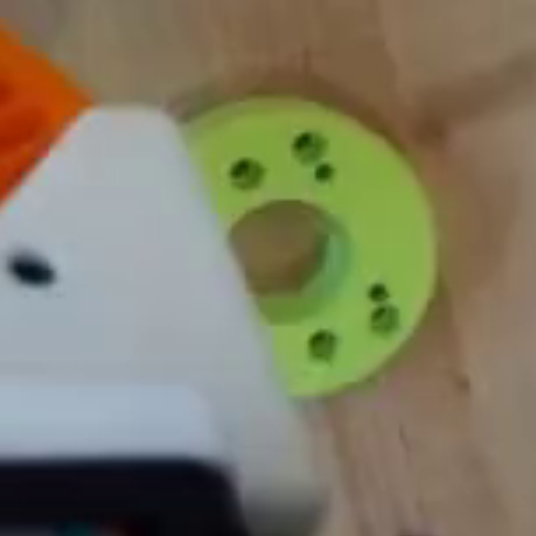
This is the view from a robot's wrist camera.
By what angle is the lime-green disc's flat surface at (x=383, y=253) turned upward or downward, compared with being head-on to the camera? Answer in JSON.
{"direction": "down", "degrees": 22}
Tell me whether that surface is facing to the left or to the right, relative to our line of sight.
Right.
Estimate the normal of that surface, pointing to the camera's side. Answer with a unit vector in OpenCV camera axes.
x=0.29, y=0.37, z=-0.88
